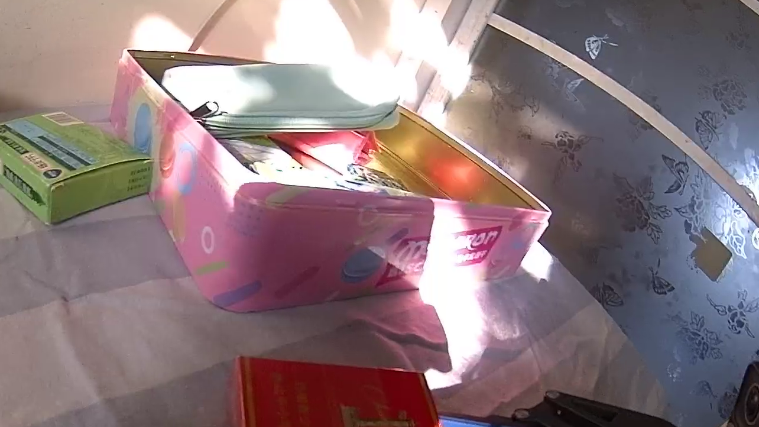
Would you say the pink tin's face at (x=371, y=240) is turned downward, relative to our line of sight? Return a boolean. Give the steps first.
Normal (right, down, forward): (0.58, 0.56, -0.59)
Result: True
